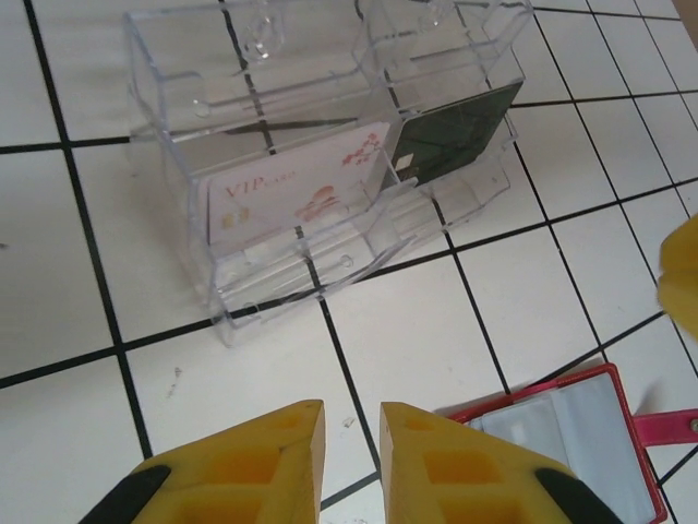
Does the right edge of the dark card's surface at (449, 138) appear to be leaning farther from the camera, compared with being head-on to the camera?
yes

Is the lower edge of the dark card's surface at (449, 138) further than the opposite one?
yes

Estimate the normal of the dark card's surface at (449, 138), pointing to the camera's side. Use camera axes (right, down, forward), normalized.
x=0.60, y=0.70, z=-0.40

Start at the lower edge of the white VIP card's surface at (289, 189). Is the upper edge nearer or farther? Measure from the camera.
nearer

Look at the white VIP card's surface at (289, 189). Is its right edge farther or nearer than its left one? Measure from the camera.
farther

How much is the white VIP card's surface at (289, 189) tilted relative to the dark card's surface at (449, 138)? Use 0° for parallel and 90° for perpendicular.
5 degrees

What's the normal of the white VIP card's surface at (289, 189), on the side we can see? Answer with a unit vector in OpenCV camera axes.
x=0.58, y=0.75, z=-0.32

